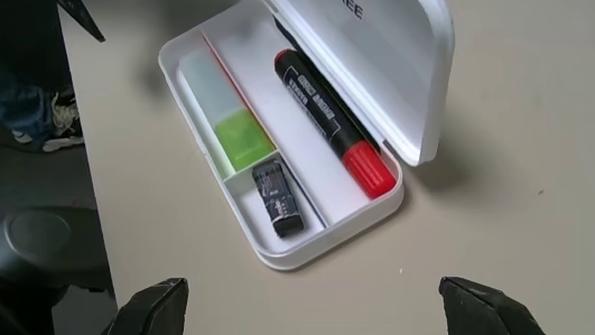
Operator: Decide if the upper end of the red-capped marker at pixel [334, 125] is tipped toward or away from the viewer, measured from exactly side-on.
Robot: Away
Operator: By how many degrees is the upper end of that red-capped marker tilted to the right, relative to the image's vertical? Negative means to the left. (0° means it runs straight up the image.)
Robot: -35
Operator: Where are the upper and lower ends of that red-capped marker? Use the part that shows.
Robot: [282, 50] and [383, 195]
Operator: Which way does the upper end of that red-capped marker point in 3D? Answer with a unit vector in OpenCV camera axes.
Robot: x=-0.42, y=-0.69, z=0.59
